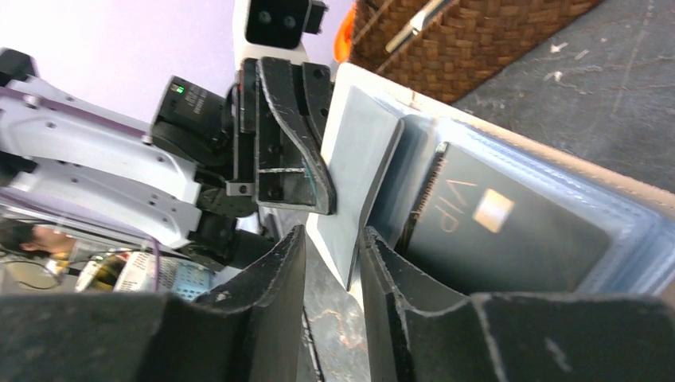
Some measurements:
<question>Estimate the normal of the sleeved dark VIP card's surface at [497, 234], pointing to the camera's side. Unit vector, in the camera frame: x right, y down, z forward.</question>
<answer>x=-0.85, y=0.00, z=-0.53</answer>
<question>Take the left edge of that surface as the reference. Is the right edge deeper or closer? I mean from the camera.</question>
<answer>Closer.</answer>
